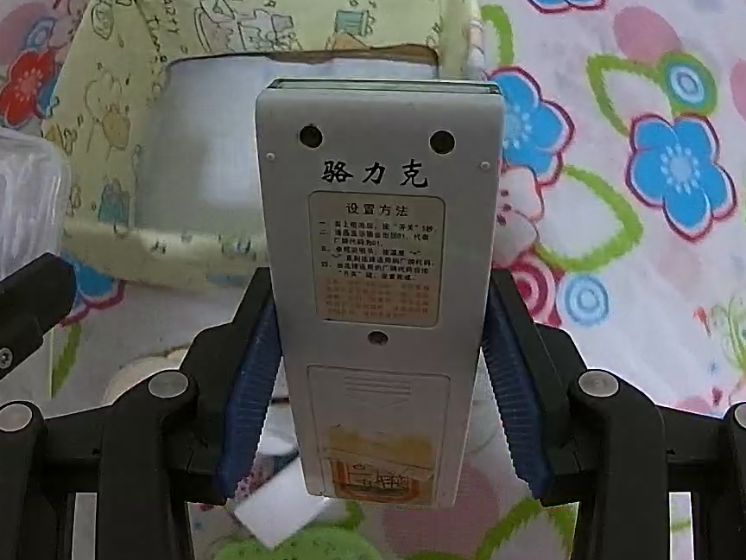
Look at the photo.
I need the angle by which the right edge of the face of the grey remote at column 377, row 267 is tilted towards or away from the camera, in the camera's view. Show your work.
Normal (right, down, forward): (-0.11, 0.53, -0.84)
Result: Towards by 7 degrees.
